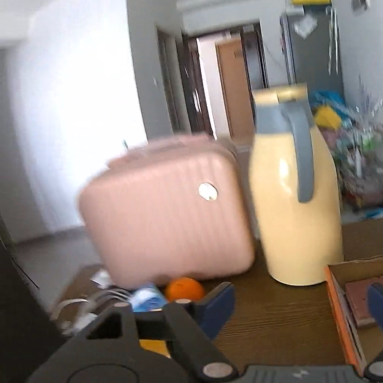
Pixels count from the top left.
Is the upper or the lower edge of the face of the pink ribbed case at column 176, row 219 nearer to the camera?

Upper.

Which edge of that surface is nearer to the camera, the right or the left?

Right.

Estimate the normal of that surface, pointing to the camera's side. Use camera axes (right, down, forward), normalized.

x=-0.15, y=0.35, z=-0.92

